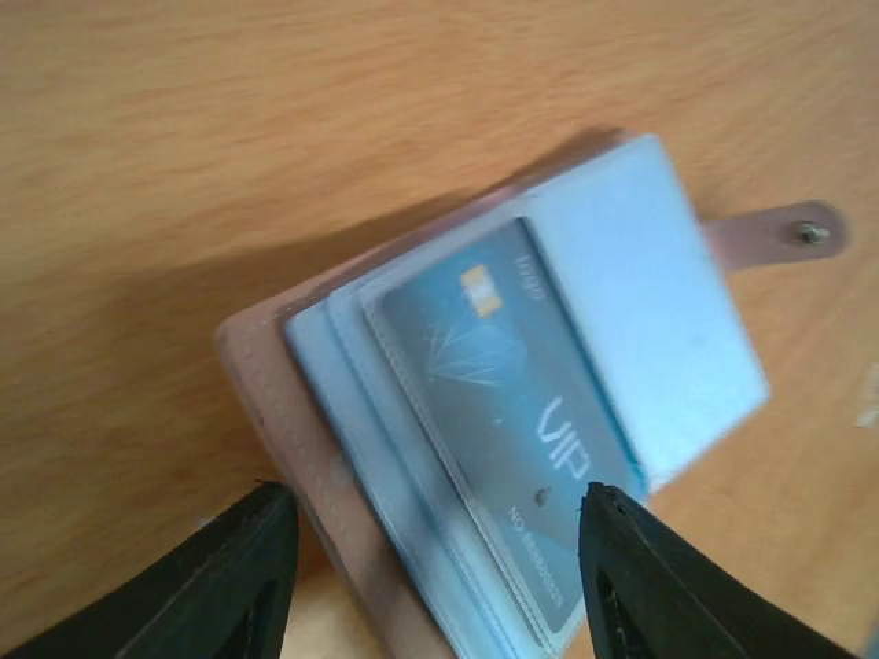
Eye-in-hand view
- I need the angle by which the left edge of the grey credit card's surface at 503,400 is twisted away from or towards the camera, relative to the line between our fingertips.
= 34 degrees towards.
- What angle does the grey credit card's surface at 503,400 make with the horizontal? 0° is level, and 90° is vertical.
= 5 degrees.
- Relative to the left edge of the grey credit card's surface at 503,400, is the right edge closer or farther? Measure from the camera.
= Farther.
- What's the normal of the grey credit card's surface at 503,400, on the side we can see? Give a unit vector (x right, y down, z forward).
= x=0.56, y=-0.15, z=-0.81
